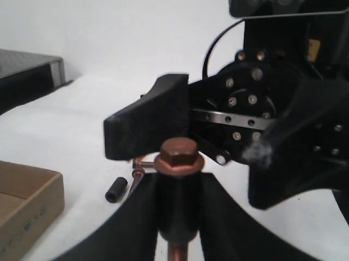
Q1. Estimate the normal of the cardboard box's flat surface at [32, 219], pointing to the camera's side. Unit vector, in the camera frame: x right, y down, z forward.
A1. (0.98, 0.14, -0.16)

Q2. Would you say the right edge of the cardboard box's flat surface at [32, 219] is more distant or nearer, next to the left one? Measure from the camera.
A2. More distant.

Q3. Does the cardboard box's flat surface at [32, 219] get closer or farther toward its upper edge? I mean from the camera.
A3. Closer.

